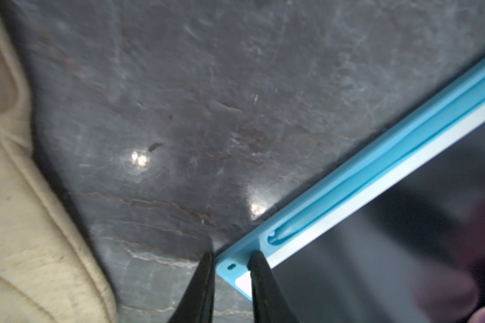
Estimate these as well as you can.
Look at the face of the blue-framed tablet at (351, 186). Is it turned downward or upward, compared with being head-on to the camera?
Down
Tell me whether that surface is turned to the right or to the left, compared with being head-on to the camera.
Right
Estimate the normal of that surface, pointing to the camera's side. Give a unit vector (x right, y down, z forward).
(0.15, 0.34, -0.93)
